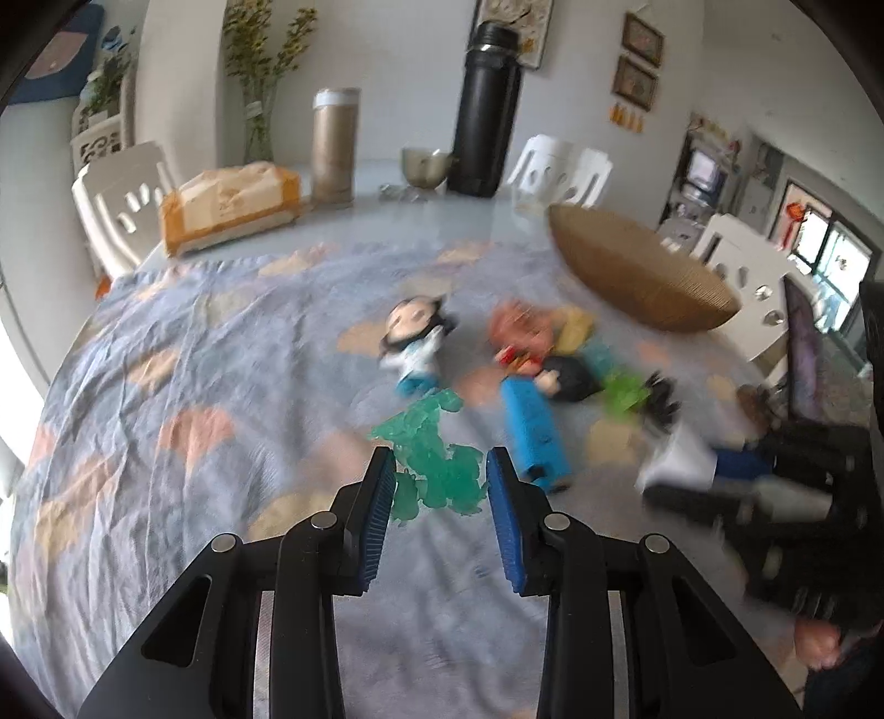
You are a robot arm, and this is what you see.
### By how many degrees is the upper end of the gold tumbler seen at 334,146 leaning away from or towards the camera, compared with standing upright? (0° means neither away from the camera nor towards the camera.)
Away by 1°.

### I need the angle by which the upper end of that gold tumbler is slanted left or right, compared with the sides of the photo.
Right by 4°.

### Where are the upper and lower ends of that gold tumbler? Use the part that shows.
339,88 and 331,206

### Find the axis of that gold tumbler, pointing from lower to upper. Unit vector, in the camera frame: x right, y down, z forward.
x=0.14, y=-0.76, z=-0.63

